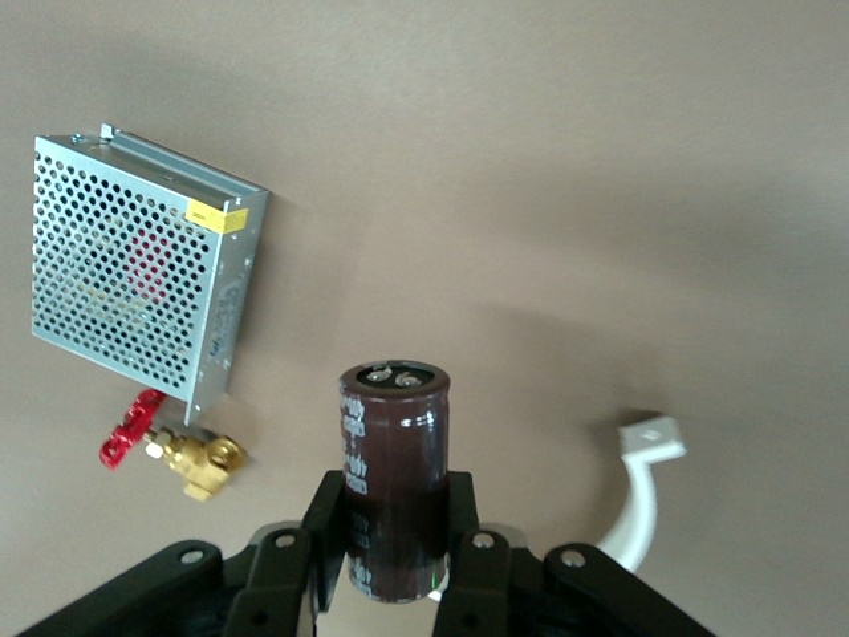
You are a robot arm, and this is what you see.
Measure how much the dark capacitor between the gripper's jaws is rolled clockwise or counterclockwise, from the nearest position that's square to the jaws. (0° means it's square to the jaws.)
clockwise by 2°
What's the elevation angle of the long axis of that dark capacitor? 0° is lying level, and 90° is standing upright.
8°
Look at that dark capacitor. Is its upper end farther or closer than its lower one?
closer
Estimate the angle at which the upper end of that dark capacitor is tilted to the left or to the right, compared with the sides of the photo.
0°
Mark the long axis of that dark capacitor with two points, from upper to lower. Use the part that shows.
(395, 360) and (396, 603)
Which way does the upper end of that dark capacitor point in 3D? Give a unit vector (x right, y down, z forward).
x=0.01, y=-0.98, z=-0.21
